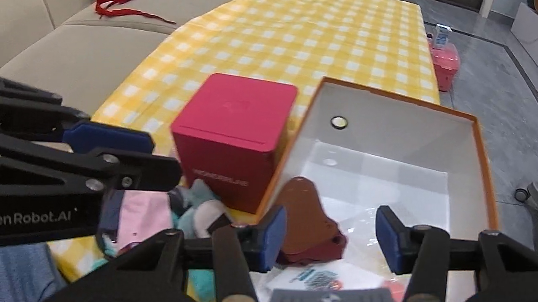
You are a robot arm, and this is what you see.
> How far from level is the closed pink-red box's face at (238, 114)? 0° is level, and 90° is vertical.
0°
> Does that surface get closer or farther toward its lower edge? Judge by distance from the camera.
closer
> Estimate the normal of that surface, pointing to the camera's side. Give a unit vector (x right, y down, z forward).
(-0.03, -0.69, -0.72)
